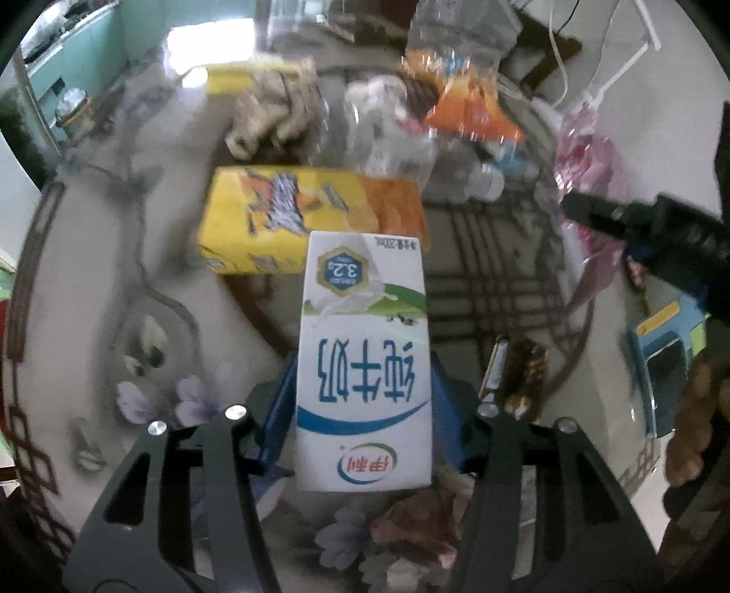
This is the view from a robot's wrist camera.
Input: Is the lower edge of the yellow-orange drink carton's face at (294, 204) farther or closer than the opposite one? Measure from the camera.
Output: closer
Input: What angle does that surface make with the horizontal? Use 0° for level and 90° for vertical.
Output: 1 degree
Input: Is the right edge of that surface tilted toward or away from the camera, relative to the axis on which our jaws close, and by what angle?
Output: 14 degrees away
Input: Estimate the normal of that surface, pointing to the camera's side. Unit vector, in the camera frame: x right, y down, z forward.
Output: (0.25, -0.30, -0.92)
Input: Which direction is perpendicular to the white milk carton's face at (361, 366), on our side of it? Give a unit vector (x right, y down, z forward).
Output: (0.09, -0.39, -0.92)
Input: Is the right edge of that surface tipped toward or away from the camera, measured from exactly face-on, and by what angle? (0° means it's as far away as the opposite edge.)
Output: 5 degrees away
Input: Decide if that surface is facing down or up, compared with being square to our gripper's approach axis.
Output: up
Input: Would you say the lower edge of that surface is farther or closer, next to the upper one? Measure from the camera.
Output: closer
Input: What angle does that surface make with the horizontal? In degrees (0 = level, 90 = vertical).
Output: 10 degrees
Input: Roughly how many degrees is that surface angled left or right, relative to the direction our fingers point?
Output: 6 degrees right
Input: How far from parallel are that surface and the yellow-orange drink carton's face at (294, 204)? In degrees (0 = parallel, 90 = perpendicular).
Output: 11 degrees
